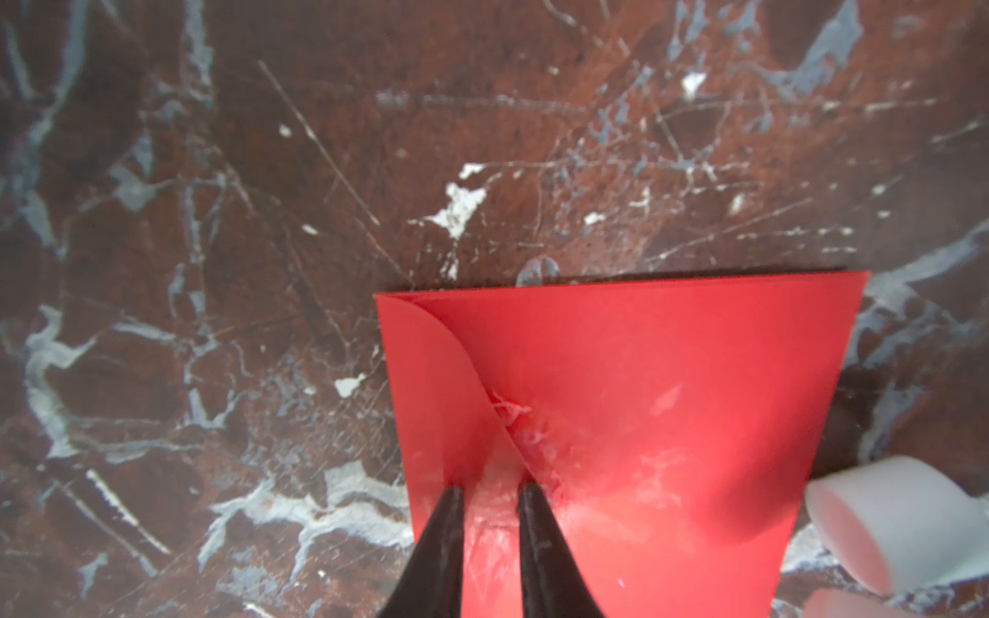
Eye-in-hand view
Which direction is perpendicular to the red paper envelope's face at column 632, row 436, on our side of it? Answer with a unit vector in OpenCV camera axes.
(0.02, 0.30, -0.95)
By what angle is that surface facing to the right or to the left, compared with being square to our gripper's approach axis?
right by 1°
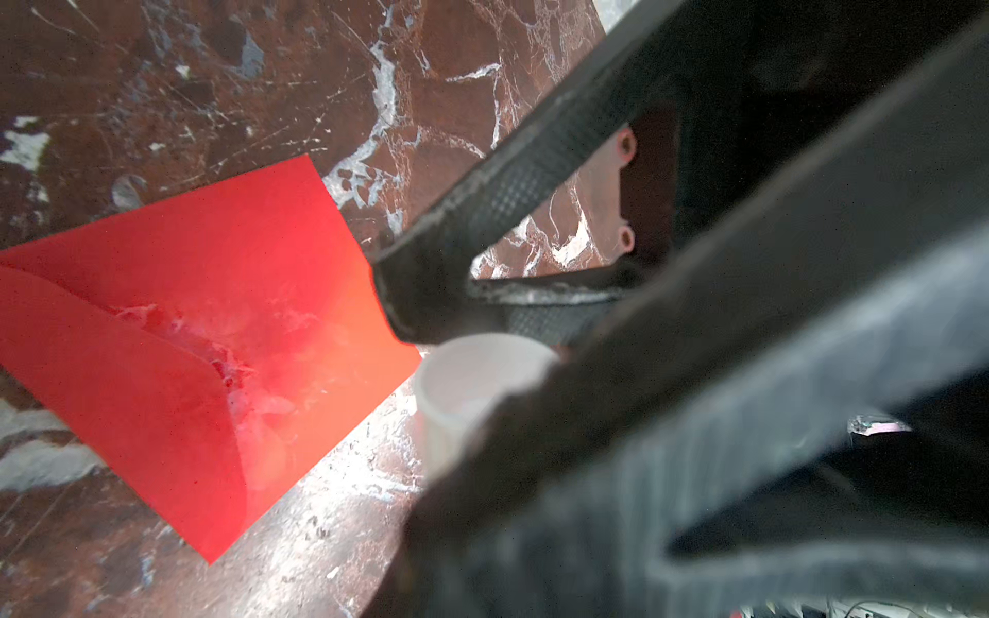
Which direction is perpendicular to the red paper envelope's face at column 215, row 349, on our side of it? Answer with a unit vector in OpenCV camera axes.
(0.70, -0.06, -0.71)
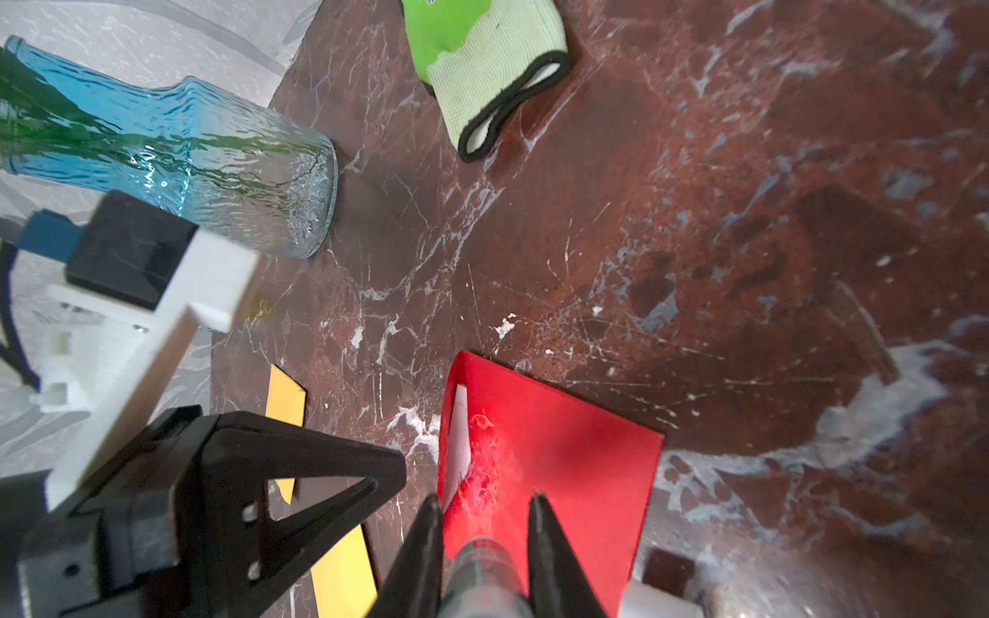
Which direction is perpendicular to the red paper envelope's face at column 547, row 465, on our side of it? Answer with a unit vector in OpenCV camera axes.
(-0.63, -0.08, -0.77)
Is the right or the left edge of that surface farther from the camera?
left
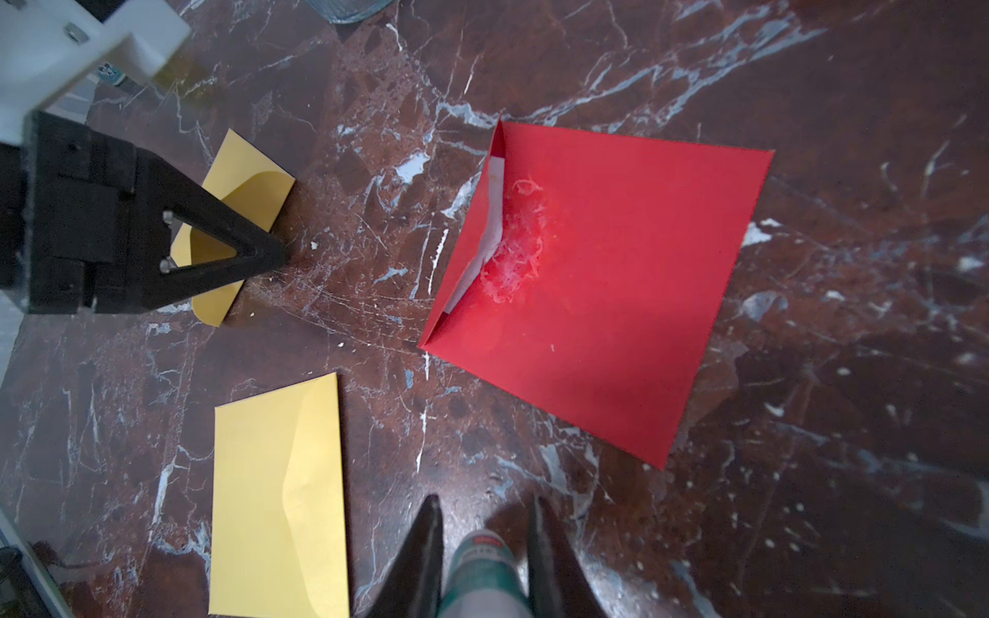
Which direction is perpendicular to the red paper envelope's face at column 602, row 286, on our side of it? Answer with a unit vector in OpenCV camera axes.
(-0.36, -0.18, -0.92)
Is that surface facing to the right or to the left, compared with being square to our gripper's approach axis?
left
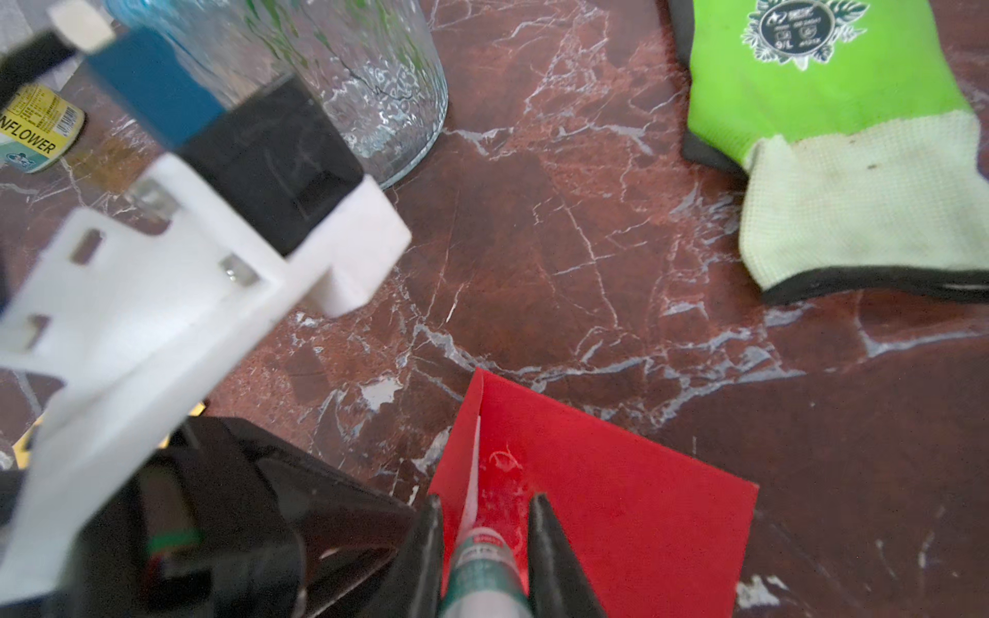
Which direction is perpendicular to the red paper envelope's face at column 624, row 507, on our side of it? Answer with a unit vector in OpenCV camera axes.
(-0.28, -0.30, -0.91)
